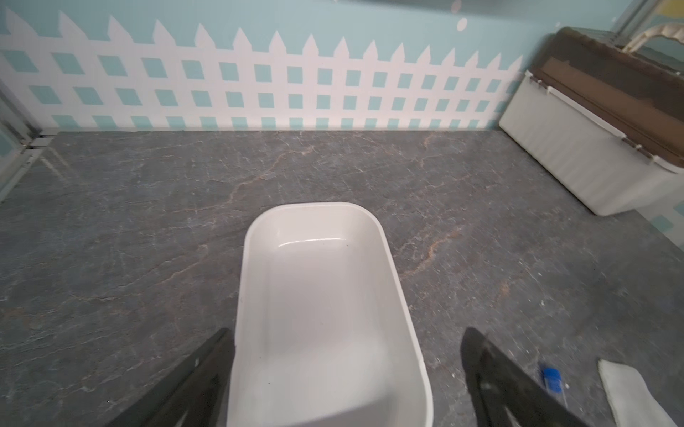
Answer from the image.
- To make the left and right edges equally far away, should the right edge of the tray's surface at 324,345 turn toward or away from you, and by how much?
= Turn it toward me by 4 deg.
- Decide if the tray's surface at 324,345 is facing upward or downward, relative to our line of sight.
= Upward.
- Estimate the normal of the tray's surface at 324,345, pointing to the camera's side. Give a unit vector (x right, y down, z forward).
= x=0.14, y=-0.61, z=-0.78
